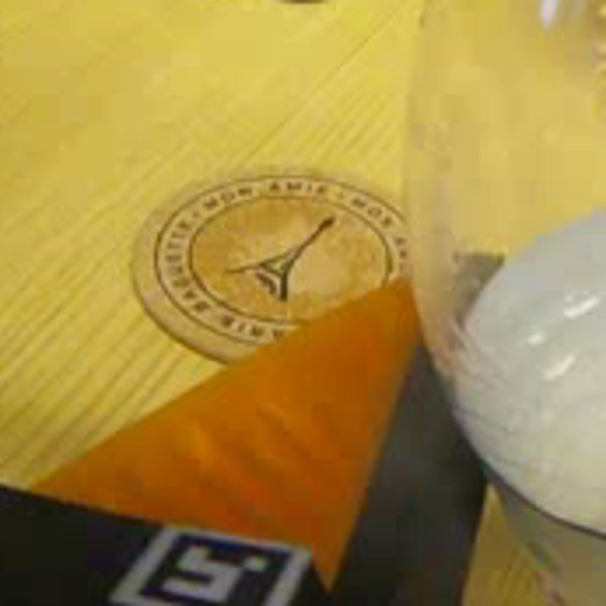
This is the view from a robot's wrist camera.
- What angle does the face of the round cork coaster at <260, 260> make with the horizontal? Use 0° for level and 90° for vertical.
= 3 degrees
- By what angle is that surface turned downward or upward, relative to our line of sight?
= 43 degrees upward
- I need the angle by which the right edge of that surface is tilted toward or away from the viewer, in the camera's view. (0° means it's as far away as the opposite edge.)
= 7 degrees toward the viewer
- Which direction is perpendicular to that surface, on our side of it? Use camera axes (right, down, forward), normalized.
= [-0.07, -0.65, -0.76]
